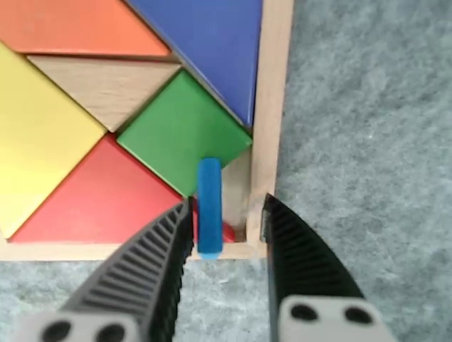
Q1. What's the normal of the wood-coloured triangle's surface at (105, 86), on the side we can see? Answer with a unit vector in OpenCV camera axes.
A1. x=0.09, y=0.43, z=-0.90

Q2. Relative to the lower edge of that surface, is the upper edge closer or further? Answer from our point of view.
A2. Closer.

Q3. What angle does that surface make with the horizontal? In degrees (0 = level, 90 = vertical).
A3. 3°.

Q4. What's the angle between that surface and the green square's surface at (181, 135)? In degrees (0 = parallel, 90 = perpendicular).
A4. 2°.

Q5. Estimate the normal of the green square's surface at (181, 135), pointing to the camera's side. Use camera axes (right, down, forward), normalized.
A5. x=0.06, y=0.42, z=-0.91

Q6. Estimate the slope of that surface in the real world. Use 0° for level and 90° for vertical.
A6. 3°.

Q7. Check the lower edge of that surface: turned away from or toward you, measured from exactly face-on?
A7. Away.

